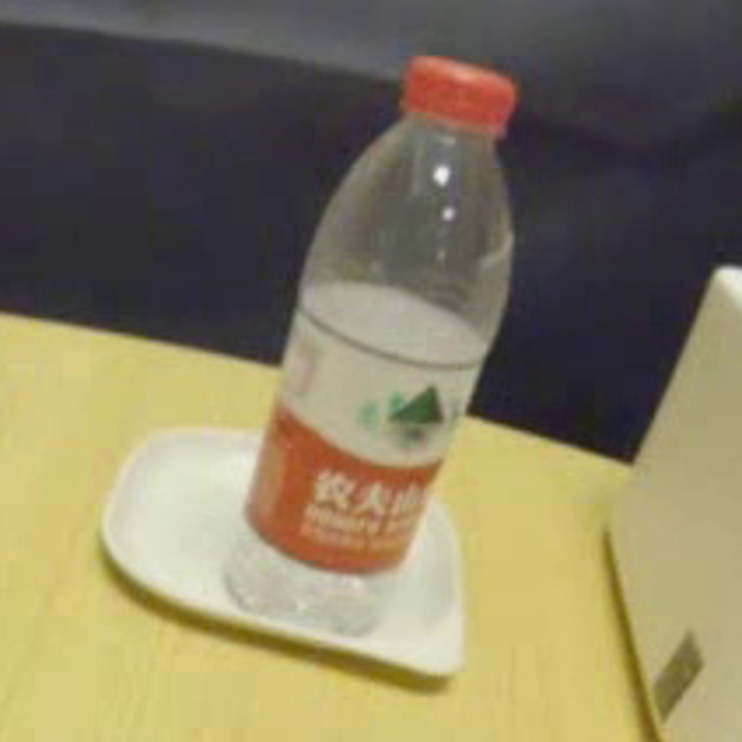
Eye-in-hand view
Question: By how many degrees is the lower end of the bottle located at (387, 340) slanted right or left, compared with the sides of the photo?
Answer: left by 16°

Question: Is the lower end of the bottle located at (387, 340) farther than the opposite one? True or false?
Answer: true

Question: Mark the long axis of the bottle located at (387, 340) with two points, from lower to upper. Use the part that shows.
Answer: (293, 623) and (459, 62)

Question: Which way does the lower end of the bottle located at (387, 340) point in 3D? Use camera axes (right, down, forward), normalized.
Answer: (-0.27, 0.92, 0.30)

